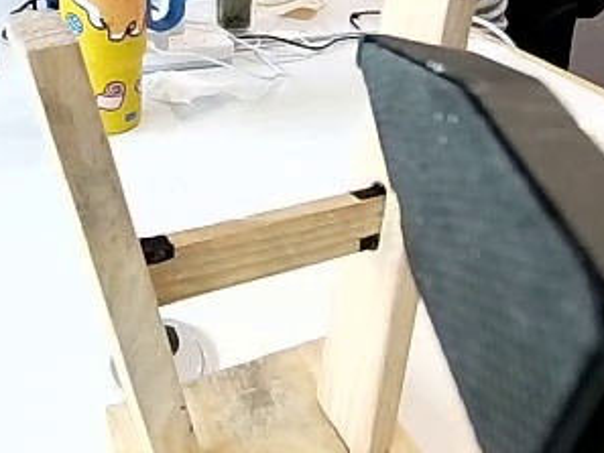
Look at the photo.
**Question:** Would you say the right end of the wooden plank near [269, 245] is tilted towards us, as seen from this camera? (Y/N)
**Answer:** N

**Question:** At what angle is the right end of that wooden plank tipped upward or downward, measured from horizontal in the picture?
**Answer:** up by 15°

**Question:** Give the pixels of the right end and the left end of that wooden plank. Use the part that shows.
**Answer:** [391, 214] and [150, 276]

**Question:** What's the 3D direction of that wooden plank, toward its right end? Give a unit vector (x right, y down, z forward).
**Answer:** x=0.88, y=-0.25, z=0.40

